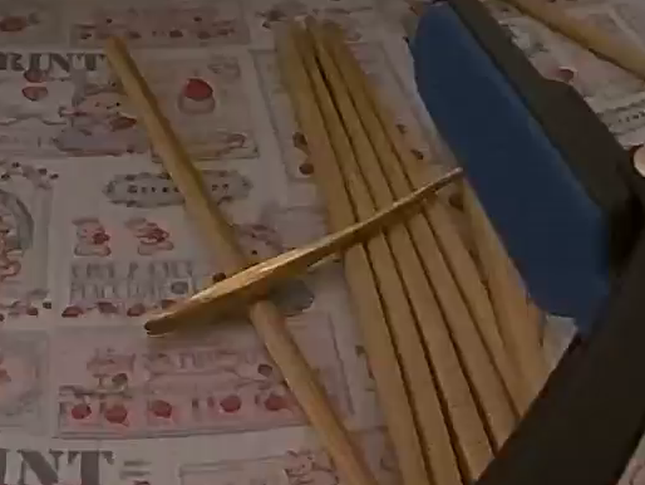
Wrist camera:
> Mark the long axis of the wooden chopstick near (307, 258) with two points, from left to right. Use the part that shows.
(145, 328) and (461, 170)
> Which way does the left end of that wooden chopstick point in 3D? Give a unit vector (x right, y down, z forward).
(-0.78, 0.39, -0.49)
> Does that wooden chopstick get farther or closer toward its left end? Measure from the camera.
closer
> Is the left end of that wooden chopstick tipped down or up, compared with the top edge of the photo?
down
